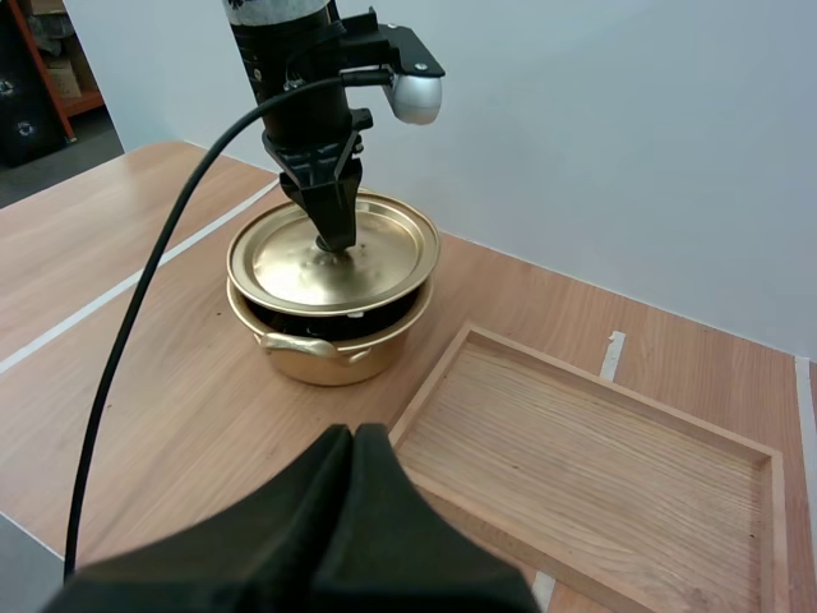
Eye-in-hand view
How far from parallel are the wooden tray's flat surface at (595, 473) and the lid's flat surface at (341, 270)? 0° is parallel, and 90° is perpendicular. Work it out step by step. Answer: Normal (right, down, forward): x=0.06, y=-0.73, z=-0.69
Other normal: x=0.03, y=-0.75, z=-0.67
Result: 2°
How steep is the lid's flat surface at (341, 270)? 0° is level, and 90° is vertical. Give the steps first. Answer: Normal (right, down, forward): x=0.03, y=-0.75, z=-0.67
Up: x=0.05, y=-0.74, z=-0.68
Result: 1°
